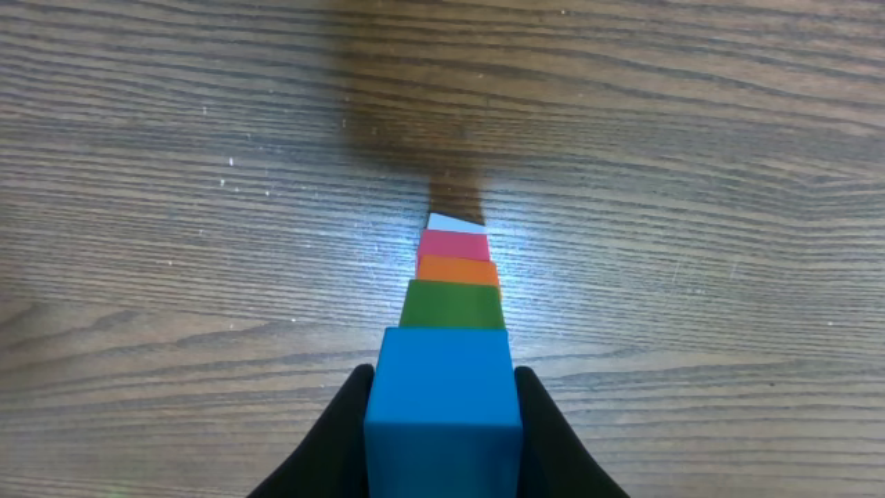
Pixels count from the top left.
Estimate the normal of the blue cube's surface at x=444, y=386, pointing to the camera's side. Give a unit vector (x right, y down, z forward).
(0.03, -0.84, -0.54)
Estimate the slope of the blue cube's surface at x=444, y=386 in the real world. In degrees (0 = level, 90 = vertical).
77°
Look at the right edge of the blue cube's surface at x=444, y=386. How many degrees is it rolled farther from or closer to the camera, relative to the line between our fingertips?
farther by 1°
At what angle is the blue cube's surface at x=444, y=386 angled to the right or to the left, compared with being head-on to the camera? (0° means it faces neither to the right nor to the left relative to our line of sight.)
right by 3°
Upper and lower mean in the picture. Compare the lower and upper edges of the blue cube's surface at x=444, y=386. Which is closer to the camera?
lower
